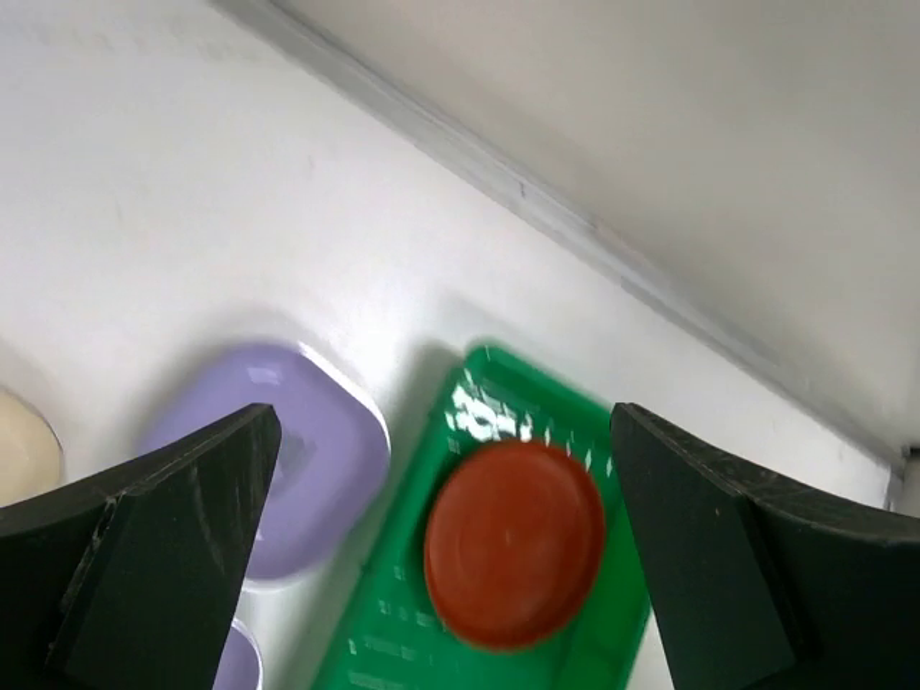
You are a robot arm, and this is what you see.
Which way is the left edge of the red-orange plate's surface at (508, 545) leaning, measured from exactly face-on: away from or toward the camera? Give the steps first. Normal (right, down, forward): [0.42, -0.05, -0.91]
Result: Toward the camera
